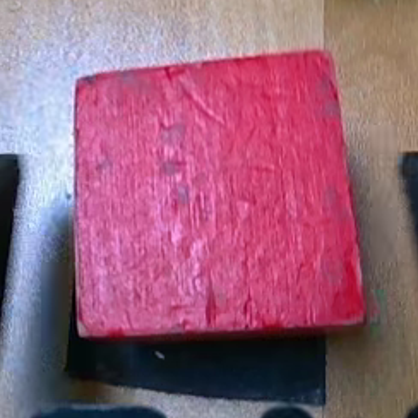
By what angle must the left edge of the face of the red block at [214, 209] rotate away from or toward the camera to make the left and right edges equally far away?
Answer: turn it toward the camera by 3 degrees
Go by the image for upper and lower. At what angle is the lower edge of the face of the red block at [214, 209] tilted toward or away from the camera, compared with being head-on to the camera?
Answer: toward the camera by 11 degrees
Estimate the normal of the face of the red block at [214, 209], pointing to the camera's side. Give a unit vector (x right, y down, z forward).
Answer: [-0.06, -0.19, -0.98]
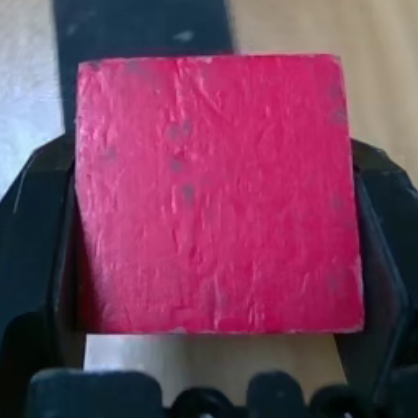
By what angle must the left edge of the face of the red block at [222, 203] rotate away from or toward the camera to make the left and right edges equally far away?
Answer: turn it away from the camera by 5 degrees
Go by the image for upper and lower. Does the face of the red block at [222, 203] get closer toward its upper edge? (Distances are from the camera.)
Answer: no
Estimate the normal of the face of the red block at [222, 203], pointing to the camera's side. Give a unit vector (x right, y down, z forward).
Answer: [0.06, -0.13, -0.99]
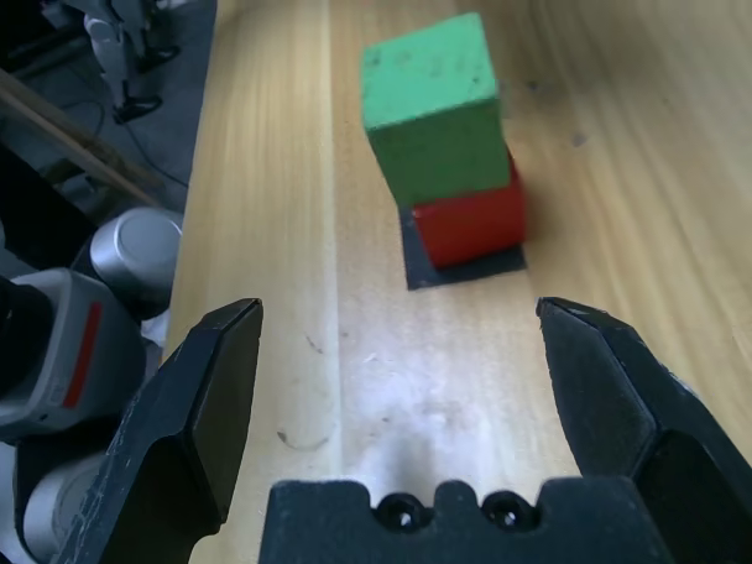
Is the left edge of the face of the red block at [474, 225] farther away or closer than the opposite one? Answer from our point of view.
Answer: closer
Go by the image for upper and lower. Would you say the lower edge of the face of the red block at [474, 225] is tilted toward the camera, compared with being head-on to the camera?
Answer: no
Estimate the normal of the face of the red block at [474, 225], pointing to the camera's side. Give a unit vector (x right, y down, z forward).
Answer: [0.13, 0.81, -0.57]
